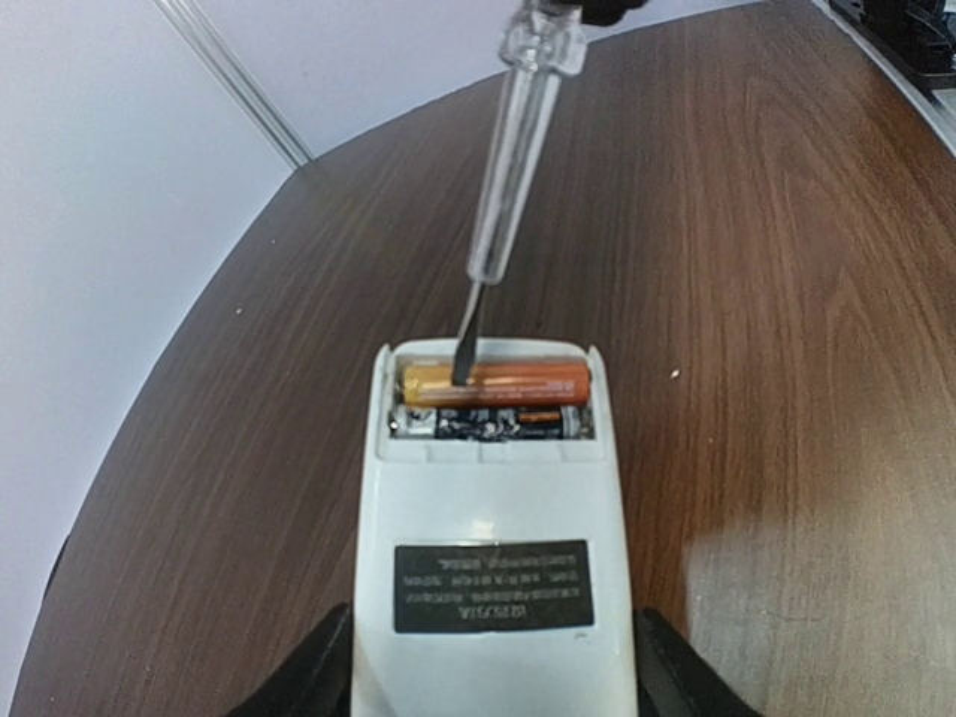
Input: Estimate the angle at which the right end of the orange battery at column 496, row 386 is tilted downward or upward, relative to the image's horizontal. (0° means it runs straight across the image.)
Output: 2° up
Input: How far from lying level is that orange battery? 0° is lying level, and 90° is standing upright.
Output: 27°
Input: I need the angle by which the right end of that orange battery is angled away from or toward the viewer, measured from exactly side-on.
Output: 3° away
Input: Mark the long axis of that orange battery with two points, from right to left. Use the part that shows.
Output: column 589, row 382 and column 402, row 390
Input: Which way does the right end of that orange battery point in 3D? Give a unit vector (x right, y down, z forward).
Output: x=1.00, y=-0.04, z=0.01
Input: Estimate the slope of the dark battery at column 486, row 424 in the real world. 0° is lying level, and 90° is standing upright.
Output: 30°
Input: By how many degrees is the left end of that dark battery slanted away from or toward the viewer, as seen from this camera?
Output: 2° toward
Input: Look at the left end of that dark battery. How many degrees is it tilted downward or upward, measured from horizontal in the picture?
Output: 1° up
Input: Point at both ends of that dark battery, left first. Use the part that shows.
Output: column 392, row 422 and column 581, row 424
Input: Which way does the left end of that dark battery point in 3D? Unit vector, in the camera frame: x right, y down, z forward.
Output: x=-1.00, y=-0.02, z=-0.02
